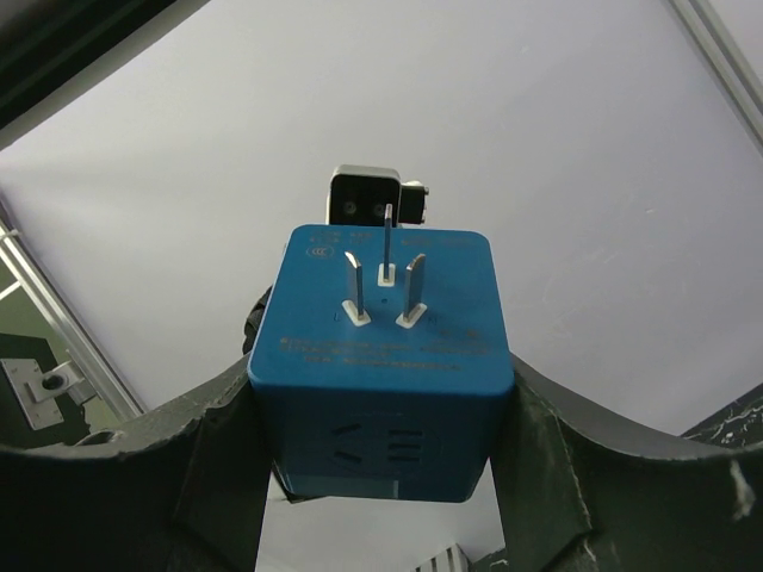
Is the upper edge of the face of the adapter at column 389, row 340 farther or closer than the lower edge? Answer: Farther
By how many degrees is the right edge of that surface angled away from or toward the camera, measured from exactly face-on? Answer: 0 deg
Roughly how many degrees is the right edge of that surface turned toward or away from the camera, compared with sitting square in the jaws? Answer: 0 deg
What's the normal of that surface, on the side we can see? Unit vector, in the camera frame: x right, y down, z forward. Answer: (-0.02, -0.72, -0.70)
